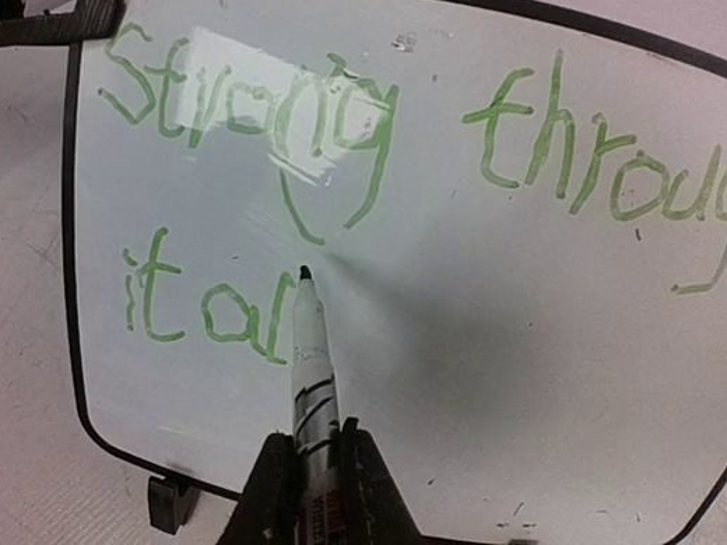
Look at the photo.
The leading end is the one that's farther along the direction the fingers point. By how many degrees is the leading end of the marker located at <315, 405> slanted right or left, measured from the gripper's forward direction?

left by 3 degrees

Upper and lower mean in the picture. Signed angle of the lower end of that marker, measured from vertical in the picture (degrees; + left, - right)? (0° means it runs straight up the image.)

-4

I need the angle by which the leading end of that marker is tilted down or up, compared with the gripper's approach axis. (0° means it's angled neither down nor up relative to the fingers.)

down by 1 degree

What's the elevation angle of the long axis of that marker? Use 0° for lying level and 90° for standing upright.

24 degrees

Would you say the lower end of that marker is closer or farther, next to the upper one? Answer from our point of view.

closer

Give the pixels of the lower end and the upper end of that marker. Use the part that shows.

<325, 544> and <306, 265>

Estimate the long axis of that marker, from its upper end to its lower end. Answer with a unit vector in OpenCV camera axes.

x=0.13, y=0.55, z=-0.83

